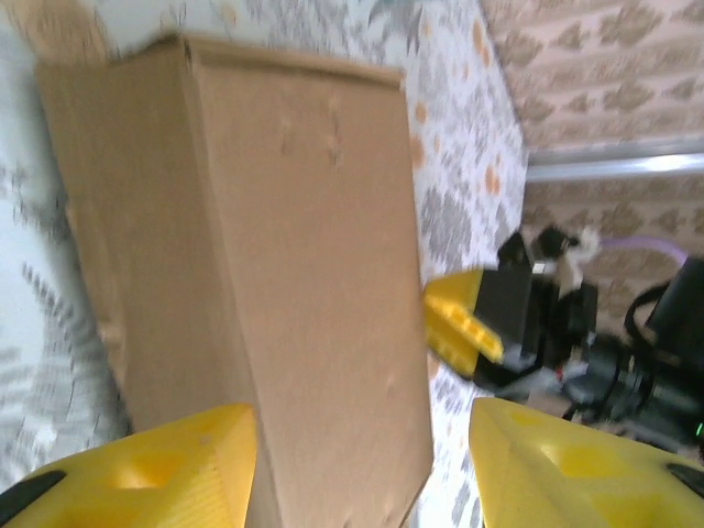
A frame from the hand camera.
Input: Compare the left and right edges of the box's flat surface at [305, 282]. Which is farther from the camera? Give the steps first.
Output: Normal (right, down, forward): x=0.84, y=0.04, z=-0.53
Result: Right.
